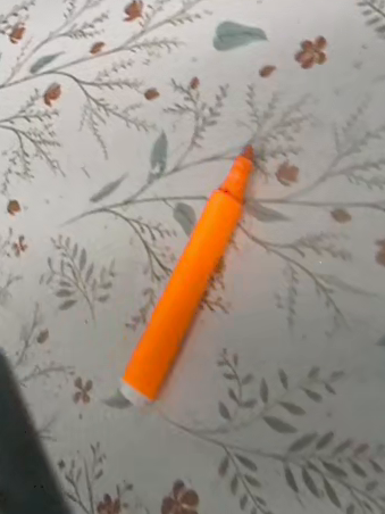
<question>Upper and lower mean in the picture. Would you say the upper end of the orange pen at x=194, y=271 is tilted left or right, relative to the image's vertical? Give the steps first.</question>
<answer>Ends: upper x=252, y=147; lower x=133, y=400
Result: right</answer>
